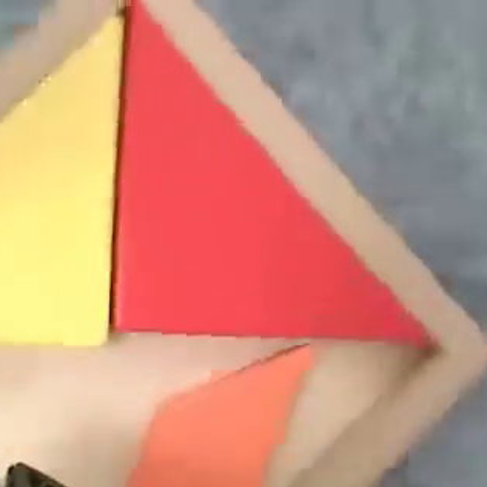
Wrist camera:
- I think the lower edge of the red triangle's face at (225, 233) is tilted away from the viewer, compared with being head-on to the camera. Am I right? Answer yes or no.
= no
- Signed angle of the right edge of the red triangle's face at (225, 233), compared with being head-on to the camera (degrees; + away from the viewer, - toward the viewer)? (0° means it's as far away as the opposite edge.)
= 18
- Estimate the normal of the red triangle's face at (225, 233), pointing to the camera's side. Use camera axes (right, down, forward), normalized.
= (0.33, -0.14, -0.93)
